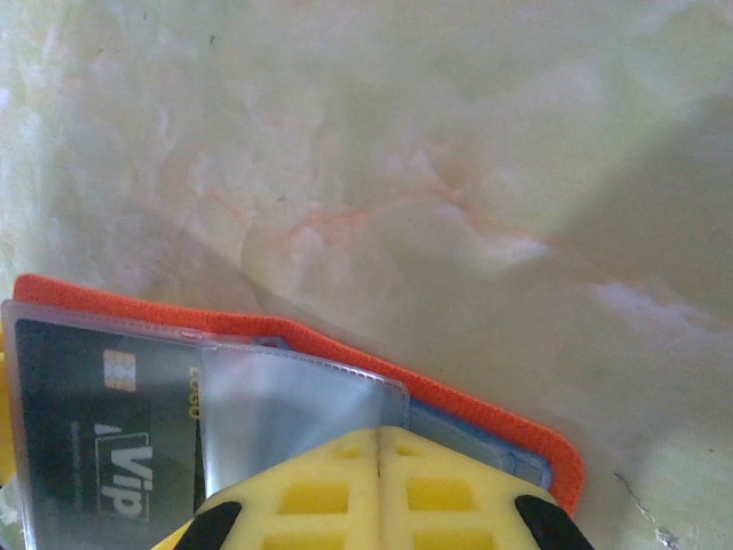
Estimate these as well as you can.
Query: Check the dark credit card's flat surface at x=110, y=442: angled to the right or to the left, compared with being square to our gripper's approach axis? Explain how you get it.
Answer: Normal (right, down, forward): x=-0.16, y=0.22, z=-0.96
Fingers: x=0.01, y=-0.42, z=0.91
Result: To the left
